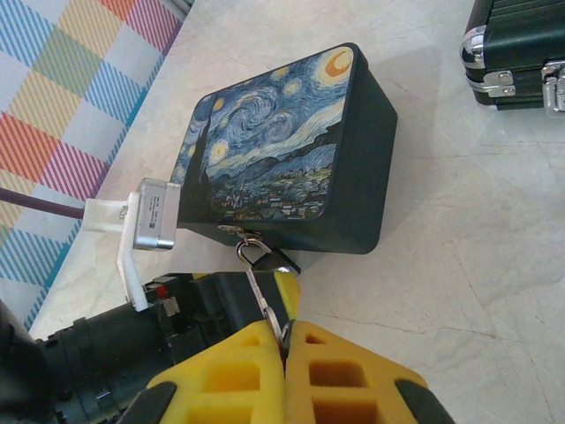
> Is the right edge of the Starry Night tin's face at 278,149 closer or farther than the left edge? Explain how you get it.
Normal (right, down, forward): (-0.60, -0.36, -0.72)
Result: closer
